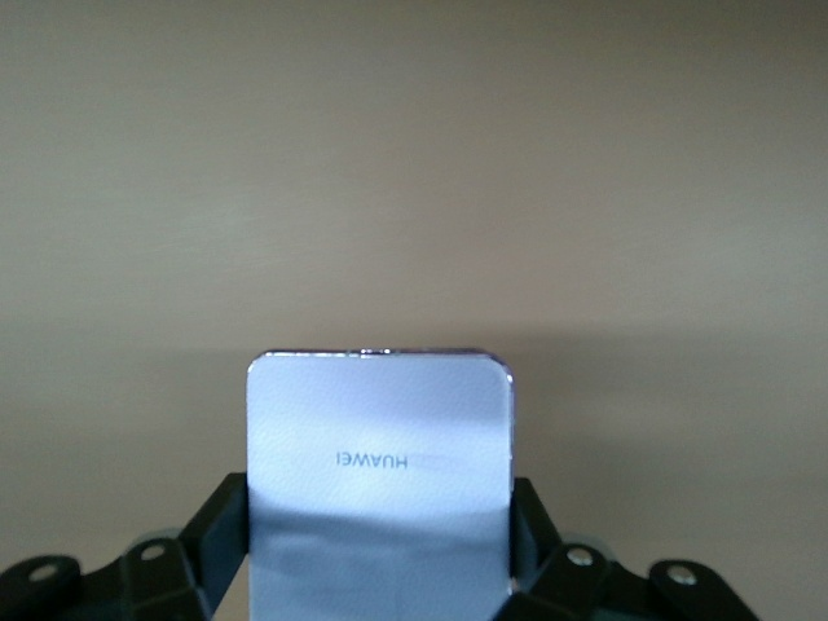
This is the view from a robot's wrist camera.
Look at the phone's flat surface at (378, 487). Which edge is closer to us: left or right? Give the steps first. Normal (right, down, forward): (-0.11, -0.02, -0.99)
Result: The right edge
